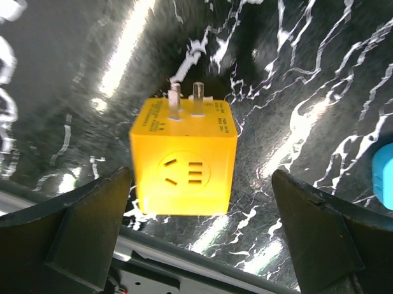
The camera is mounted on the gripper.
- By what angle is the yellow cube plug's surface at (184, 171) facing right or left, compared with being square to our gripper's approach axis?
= 2 degrees right.
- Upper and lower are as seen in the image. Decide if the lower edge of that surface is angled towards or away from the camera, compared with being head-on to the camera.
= Away from the camera.
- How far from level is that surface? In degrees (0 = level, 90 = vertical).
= 2 degrees.
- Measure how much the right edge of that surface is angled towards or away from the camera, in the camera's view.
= 2 degrees towards the camera.
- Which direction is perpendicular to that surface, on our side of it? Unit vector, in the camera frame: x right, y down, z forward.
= (0.01, 0.48, -0.87)
